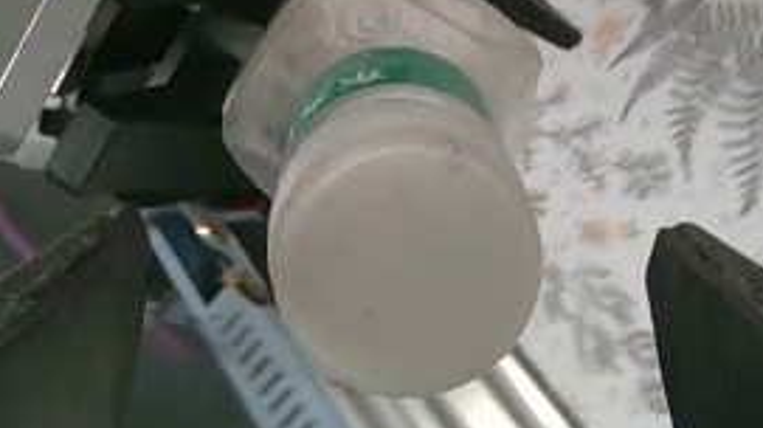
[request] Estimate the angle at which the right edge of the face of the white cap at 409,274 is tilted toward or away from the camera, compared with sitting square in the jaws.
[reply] Away by 3°
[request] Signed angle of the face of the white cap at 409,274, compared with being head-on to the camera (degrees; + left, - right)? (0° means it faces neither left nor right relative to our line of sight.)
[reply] -3
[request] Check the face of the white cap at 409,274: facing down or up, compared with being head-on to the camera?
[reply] Down
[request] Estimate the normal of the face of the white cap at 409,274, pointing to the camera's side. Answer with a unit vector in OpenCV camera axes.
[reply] (0.02, 0.26, -0.96)
